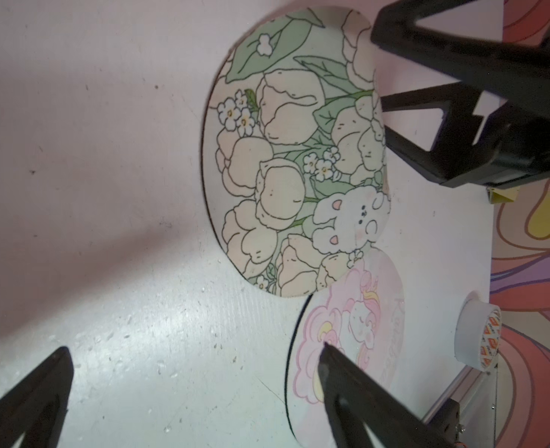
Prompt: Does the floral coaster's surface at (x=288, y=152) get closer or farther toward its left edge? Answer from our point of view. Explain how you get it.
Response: Normal (right, down, forward): [0.68, 0.13, -0.73]
Result: Closer

